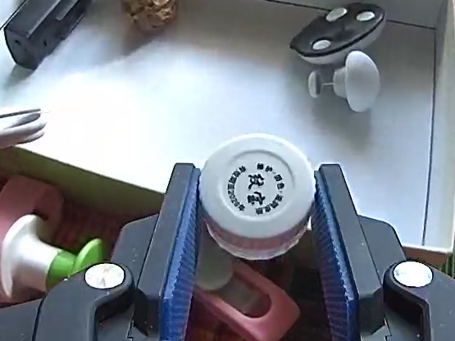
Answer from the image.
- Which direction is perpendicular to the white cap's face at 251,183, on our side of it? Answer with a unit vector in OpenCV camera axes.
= (-0.05, -0.37, -0.93)
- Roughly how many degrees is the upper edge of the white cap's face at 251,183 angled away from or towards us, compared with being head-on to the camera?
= Away by 20°.
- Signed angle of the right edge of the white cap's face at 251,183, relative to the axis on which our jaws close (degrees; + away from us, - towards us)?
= -1
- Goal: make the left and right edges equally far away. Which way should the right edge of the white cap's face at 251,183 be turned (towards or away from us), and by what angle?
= Turn it away from us by 1°.
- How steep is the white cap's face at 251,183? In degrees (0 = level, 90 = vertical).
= 10°.
